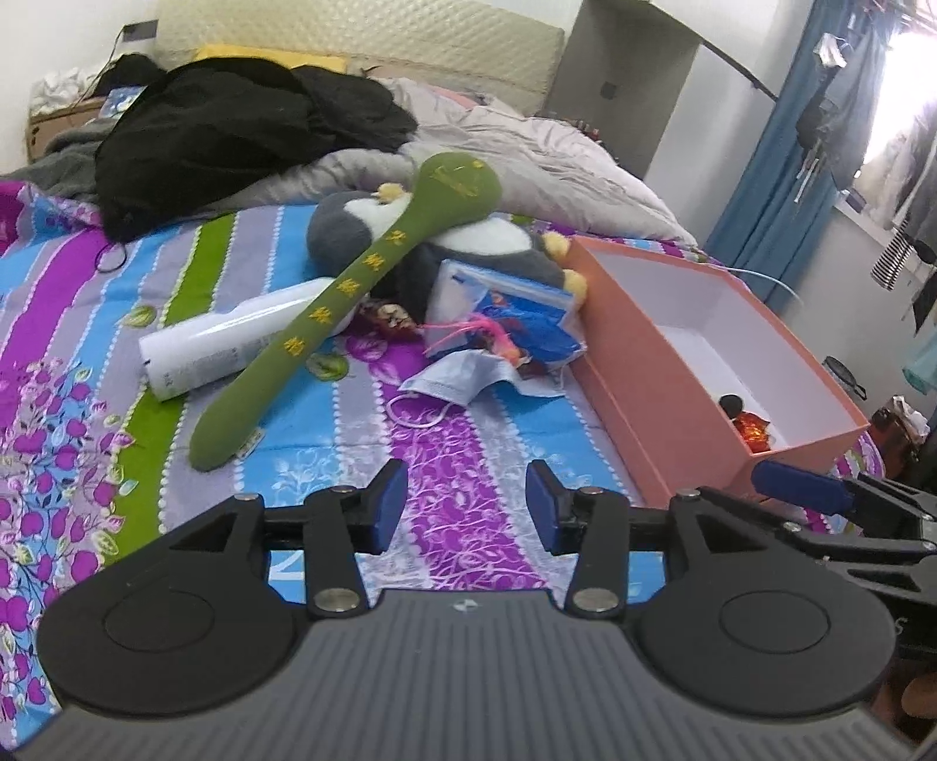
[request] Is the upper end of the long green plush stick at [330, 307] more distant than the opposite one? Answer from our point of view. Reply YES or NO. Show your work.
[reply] Ends: upper [483, 161]; lower [195, 469]
Axis, lower to upper (right, down, forward): x=0.48, y=-0.73, z=0.48
Result: YES
